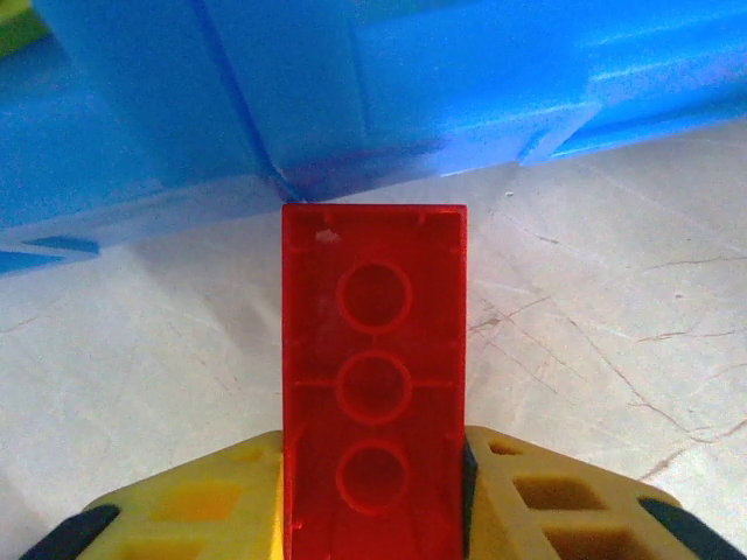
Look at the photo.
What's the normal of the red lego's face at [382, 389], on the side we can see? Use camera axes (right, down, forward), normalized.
(-0.03, -0.01, -1.00)

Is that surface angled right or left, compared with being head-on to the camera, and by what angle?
0°

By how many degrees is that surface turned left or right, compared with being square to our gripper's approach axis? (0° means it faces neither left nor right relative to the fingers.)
2° left

